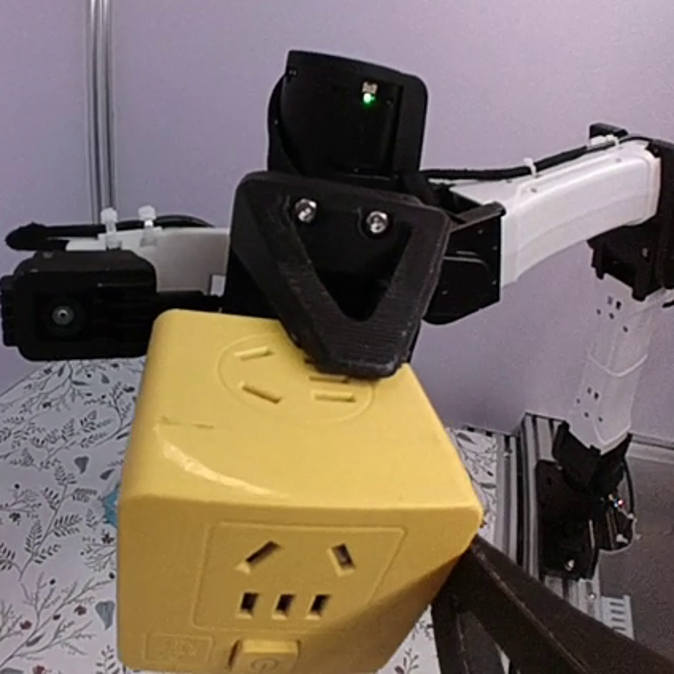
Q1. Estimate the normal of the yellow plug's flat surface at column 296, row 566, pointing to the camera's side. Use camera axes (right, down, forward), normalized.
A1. x=0.21, y=0.44, z=-0.87

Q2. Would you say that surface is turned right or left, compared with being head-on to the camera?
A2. right

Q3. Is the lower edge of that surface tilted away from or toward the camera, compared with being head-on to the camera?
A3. away

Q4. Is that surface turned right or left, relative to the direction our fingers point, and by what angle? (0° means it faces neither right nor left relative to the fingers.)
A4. 1° left

